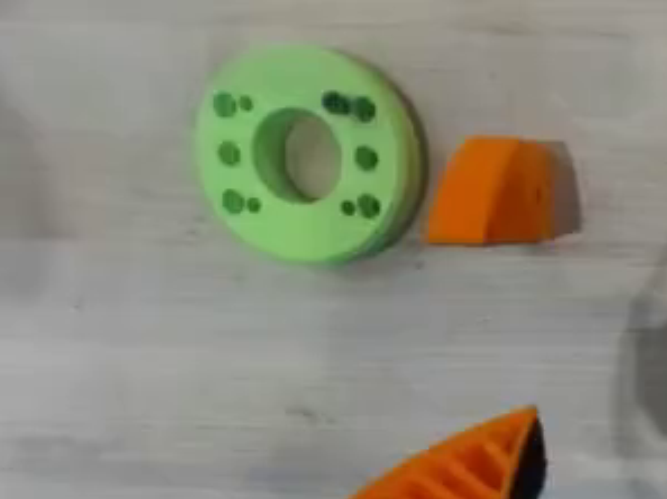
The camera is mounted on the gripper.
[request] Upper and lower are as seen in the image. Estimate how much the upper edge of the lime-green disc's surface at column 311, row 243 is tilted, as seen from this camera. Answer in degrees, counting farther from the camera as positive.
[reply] -3
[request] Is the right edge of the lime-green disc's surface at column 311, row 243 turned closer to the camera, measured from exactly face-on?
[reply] Yes
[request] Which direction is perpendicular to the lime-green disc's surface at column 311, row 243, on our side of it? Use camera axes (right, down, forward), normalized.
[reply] x=-0.47, y=0.05, z=-0.88
